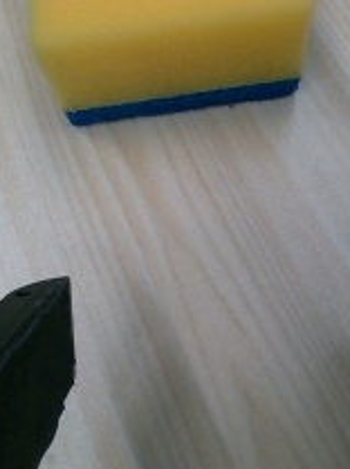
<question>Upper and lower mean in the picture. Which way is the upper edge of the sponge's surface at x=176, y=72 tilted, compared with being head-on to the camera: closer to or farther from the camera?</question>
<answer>closer to the camera</answer>
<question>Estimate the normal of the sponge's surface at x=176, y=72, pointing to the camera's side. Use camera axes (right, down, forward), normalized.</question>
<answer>[0.12, 0.91, -0.39]</answer>
